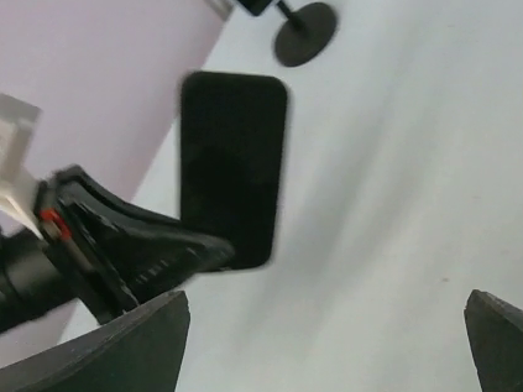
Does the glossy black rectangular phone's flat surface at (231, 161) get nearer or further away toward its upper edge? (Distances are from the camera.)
Nearer
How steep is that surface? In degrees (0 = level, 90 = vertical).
75 degrees
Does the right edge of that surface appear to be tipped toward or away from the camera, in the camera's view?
Away from the camera
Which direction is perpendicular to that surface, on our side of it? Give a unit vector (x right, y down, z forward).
(0.20, 0.37, -0.91)
